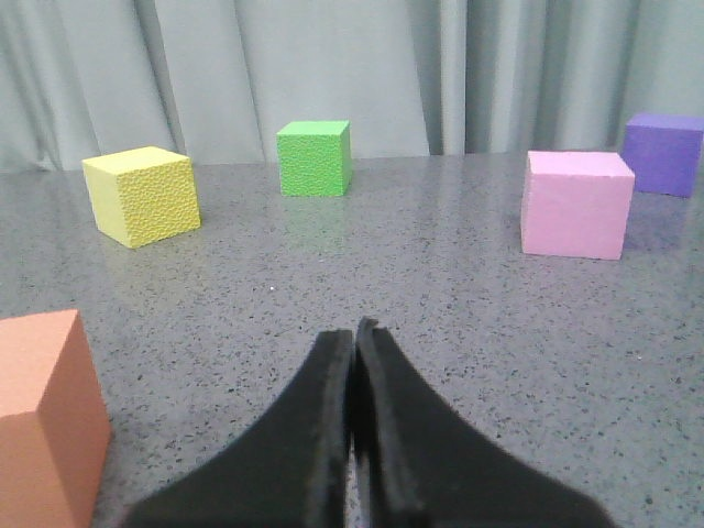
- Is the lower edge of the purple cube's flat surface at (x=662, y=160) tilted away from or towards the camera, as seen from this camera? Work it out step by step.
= Normal (right, down, forward): x=-0.56, y=0.39, z=-0.73
Result: away
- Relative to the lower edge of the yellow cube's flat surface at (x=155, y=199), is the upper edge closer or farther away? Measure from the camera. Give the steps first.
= Normal (right, down, forward): x=0.70, y=0.30, z=-0.65
Result: closer
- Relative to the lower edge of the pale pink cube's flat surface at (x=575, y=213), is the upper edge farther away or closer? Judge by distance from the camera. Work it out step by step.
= Normal (right, down, forward): x=-0.26, y=0.43, z=-0.86
Result: closer
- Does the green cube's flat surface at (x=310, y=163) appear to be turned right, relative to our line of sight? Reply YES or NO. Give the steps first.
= Normal (right, down, forward): x=-0.12, y=0.44, z=-0.89
Result: NO
